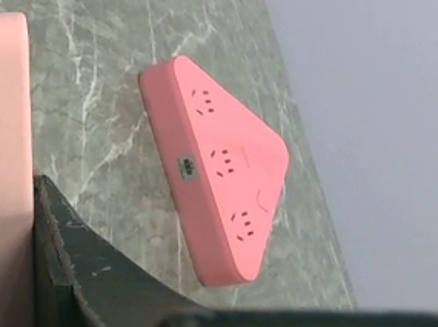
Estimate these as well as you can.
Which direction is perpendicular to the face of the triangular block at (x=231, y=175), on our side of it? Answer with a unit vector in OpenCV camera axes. (0.81, -0.25, -0.53)
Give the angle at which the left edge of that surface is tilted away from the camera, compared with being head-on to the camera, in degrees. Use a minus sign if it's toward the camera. -58
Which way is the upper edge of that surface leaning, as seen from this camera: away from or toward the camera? Away from the camera.
